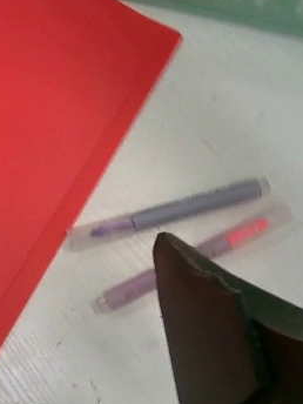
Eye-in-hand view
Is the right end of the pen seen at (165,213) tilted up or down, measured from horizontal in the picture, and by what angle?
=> 16° up
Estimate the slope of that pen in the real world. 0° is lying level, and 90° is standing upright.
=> 2°
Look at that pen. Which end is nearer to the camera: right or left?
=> The left end
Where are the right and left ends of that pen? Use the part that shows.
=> (268,185) and (68,240)
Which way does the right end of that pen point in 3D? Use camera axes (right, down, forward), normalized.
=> [0.96, -0.27, 0.12]
